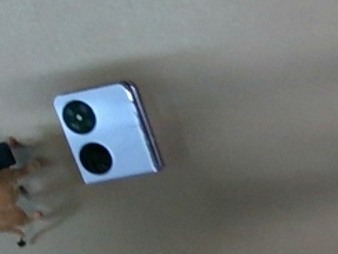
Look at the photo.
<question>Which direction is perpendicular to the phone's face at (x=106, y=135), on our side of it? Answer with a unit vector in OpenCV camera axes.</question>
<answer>x=-0.46, y=0.26, z=-0.85</answer>
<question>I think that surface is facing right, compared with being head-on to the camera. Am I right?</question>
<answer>No.</answer>
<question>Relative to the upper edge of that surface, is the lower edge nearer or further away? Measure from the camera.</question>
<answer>Further away.</answer>
